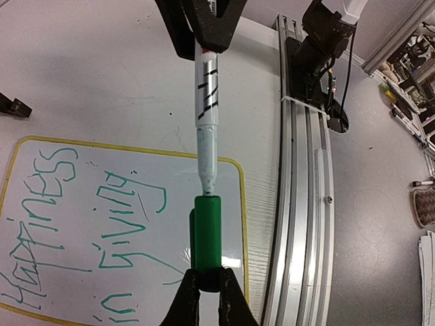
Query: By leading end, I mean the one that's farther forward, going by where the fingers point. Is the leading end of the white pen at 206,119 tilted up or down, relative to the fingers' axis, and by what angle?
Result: up by 69°
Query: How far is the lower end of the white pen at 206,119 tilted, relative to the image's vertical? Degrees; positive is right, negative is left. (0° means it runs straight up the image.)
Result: 1
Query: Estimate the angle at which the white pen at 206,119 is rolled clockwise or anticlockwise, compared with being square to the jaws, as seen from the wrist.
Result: anticlockwise by 1°
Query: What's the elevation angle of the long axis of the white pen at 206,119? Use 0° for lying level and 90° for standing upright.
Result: 29°
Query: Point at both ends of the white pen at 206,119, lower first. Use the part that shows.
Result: 208,196 and 206,42
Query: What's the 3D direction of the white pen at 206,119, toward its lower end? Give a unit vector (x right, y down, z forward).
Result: [0.01, 1.00, 0.09]
